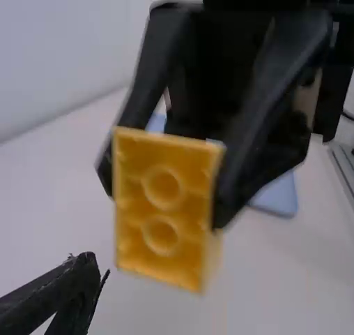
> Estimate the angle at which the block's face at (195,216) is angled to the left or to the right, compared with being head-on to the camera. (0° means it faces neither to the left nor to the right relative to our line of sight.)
25 degrees left
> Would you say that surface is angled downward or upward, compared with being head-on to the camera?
Down
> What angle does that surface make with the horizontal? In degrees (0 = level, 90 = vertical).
74 degrees
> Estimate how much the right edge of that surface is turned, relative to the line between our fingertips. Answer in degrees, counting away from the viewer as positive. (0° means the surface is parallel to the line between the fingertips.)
-17
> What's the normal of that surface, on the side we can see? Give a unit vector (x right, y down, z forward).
(-0.46, 0.13, -0.88)
